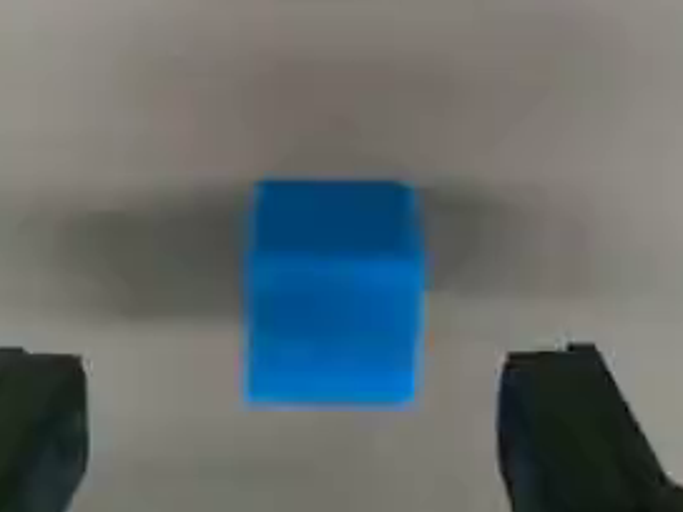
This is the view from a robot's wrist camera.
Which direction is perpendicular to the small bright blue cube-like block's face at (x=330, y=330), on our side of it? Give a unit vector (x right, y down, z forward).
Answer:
(0.04, 0.39, -0.92)
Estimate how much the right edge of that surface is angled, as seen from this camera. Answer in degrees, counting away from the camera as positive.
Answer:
2
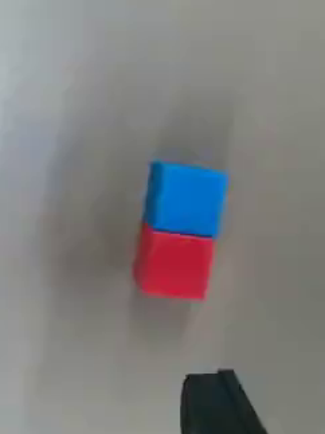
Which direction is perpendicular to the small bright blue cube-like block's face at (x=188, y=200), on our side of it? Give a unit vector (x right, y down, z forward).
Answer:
(0.20, 0.09, -0.98)
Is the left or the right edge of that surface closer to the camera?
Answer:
the left edge
